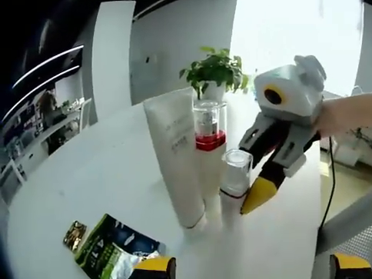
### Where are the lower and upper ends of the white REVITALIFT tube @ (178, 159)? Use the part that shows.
(194, 226) and (170, 91)

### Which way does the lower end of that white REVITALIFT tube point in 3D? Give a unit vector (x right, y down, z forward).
(0.13, 0.93, 0.35)

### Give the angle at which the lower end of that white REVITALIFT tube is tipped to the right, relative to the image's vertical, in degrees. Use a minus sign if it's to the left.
10

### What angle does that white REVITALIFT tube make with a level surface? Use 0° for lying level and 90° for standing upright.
86 degrees

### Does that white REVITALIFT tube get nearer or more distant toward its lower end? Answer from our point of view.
More distant

